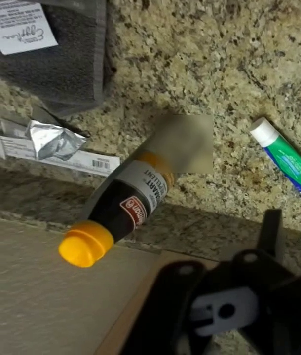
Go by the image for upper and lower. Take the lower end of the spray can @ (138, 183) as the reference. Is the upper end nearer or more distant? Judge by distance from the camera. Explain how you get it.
Ends: upper (199, 114); lower (69, 262)
Axis, lower to upper (right, down, forward): [0.47, -0.61, 0.64]
Result: More distant.
